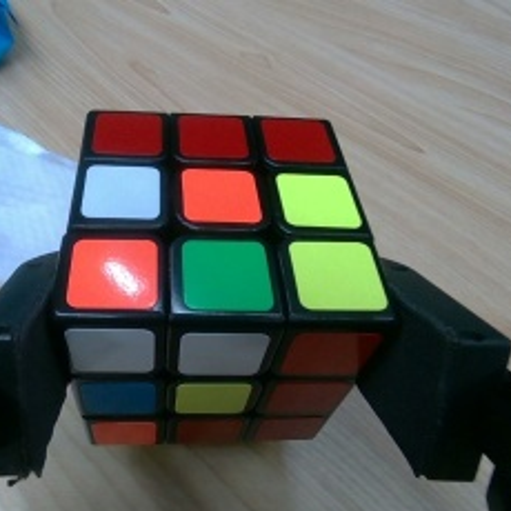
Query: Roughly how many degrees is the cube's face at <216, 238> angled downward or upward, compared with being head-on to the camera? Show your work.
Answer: Normal (right, down, forward): [0.19, -0.62, -0.76]
Result: 41° up
